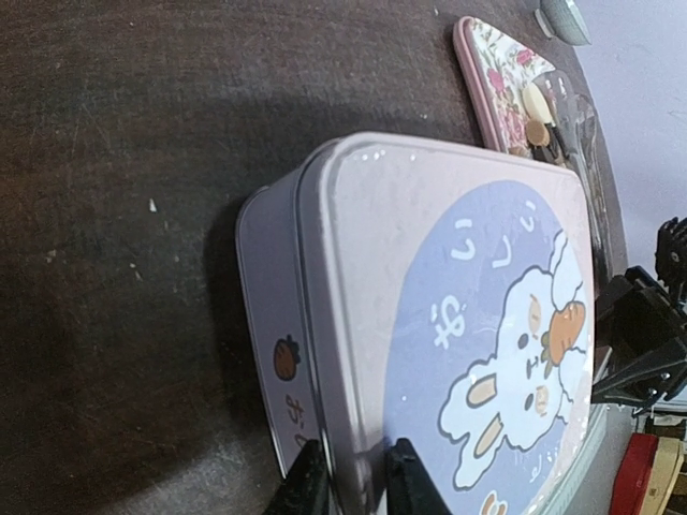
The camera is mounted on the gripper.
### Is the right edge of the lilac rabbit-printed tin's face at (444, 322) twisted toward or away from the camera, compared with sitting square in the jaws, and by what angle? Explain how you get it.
Normal (right, down, forward): x=0.56, y=-0.05, z=-0.83
Line between the fingertips: x=1.00, y=0.00, z=-0.04
Result: away from the camera by 36 degrees

